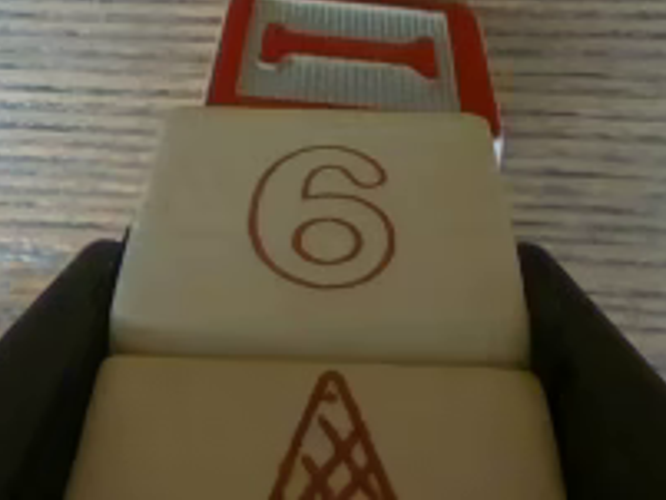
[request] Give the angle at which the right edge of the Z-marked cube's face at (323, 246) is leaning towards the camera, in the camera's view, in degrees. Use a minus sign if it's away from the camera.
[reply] -4
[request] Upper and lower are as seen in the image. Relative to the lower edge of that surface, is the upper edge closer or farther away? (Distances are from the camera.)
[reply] farther away
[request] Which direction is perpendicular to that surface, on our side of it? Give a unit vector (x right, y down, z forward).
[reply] [0.06, -0.68, -0.73]
